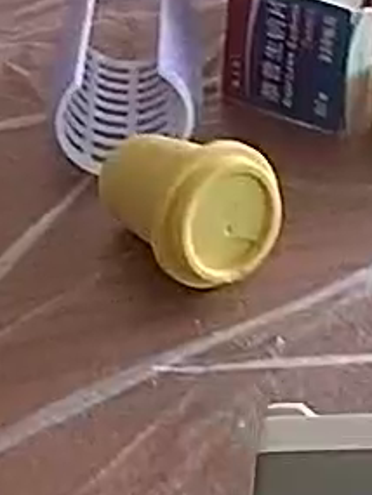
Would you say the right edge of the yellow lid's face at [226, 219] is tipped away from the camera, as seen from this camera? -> Yes
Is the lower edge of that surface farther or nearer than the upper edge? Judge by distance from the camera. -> Farther
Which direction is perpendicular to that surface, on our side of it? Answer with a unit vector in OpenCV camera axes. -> (0.58, 0.34, -0.74)
